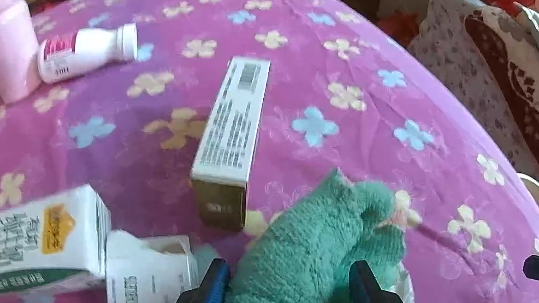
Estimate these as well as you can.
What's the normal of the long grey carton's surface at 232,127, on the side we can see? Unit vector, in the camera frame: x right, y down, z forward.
x=0.12, y=-0.63, z=-0.76
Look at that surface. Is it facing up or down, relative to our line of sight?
Up
